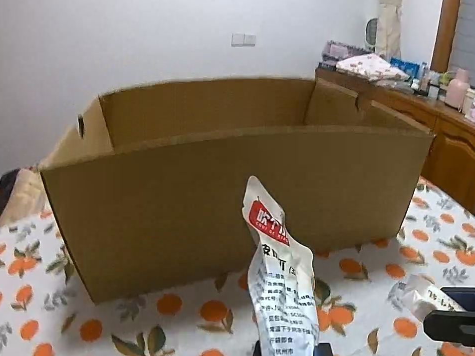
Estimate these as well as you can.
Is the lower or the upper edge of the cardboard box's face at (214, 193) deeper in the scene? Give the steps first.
Normal (right, down, forward): [0.27, 0.48, -0.84]
Result: lower
